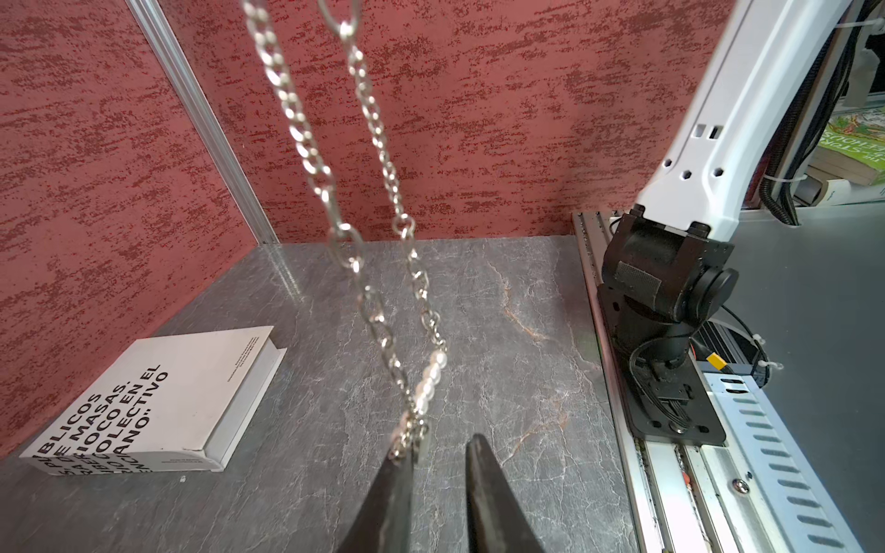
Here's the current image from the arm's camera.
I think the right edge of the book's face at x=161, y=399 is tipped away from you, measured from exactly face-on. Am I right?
No.
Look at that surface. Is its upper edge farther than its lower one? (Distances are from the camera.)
Yes.
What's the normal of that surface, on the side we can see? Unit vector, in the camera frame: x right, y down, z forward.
[-0.16, -0.78, -0.60]
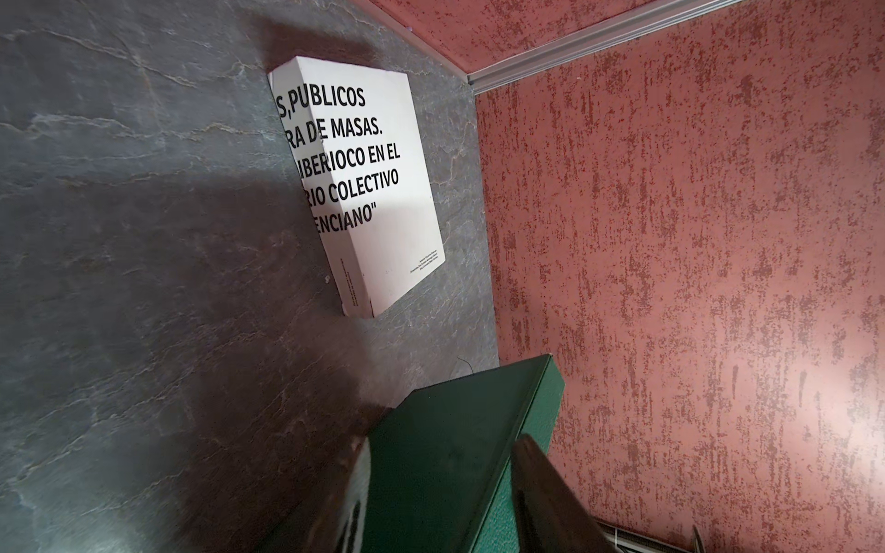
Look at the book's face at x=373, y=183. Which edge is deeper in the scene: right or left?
The right edge.
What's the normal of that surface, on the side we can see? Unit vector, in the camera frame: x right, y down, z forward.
[0.86, -0.01, -0.51]
